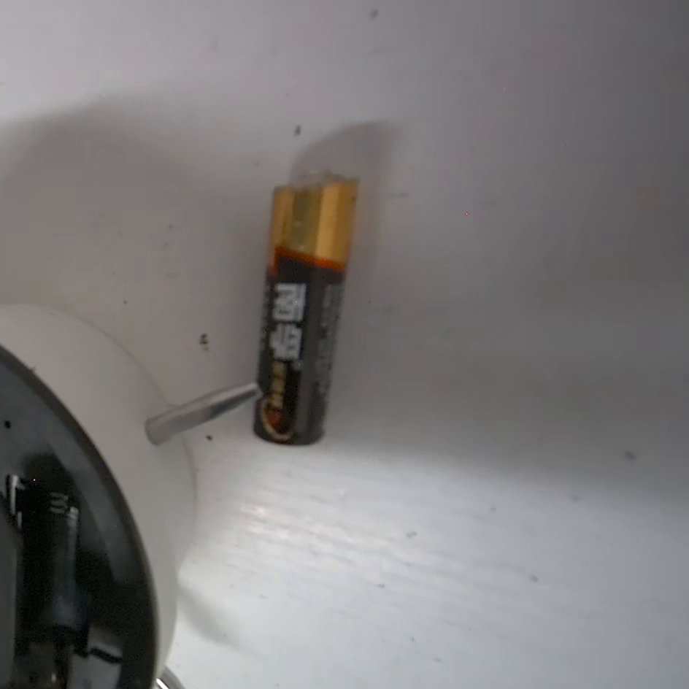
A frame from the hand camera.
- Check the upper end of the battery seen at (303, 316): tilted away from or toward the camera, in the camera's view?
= toward
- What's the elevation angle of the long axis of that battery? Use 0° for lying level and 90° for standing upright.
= 1°
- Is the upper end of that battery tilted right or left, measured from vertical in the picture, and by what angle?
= right by 7°
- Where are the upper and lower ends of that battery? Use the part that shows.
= (320, 174) and (287, 444)
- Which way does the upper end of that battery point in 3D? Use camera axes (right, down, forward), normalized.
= x=0.09, y=-0.98, z=-0.18
